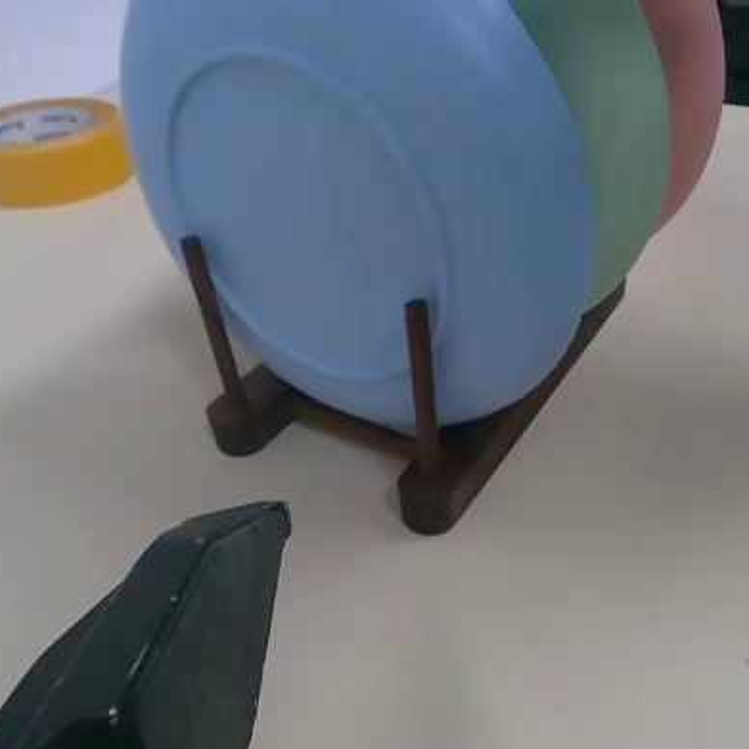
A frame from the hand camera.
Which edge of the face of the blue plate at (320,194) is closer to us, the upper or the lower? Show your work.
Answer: Normal (right, down, forward): (-0.54, 0.57, -0.62)
Result: Upper.
